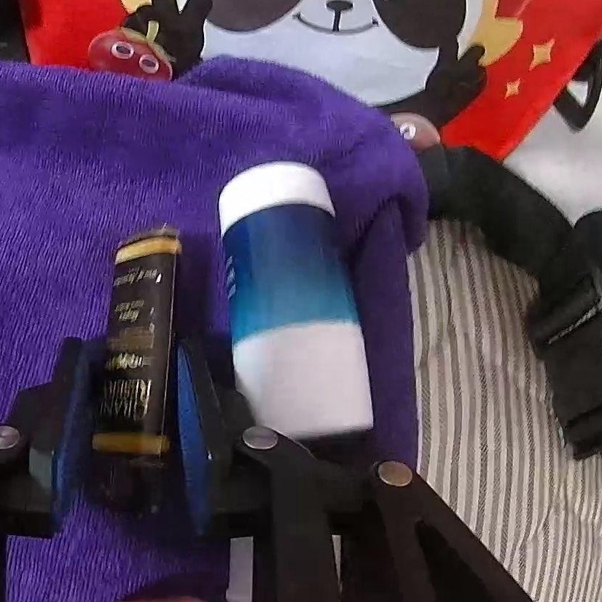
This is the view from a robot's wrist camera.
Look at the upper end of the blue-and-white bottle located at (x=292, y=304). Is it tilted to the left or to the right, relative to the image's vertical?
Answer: left
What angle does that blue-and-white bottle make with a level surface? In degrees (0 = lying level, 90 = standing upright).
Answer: 2°
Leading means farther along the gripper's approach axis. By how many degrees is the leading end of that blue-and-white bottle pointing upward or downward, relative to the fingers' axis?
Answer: up by 45°
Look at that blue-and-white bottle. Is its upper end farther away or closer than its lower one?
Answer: farther away
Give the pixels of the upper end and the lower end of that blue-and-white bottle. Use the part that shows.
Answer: (x=264, y=163) and (x=309, y=447)
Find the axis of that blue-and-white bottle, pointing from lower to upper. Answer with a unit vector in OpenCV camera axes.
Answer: x=-0.17, y=-0.92, z=0.35
